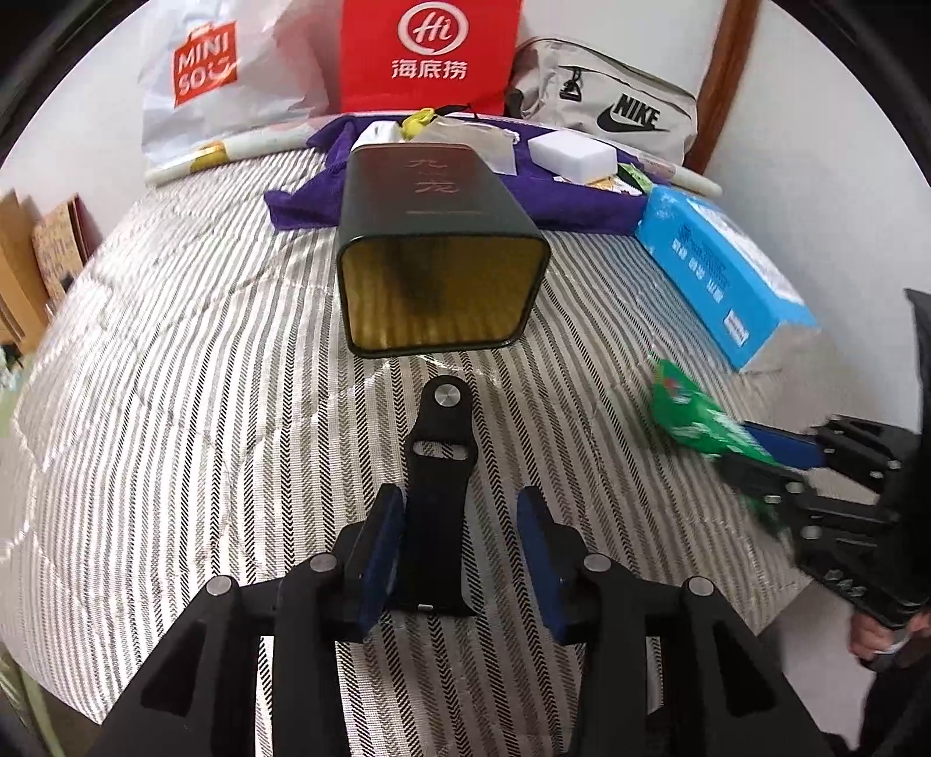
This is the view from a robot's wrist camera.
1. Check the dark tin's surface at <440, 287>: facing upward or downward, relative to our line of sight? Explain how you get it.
Normal (right, down, forward): (0.22, 0.80, -0.56)
Result: Down.
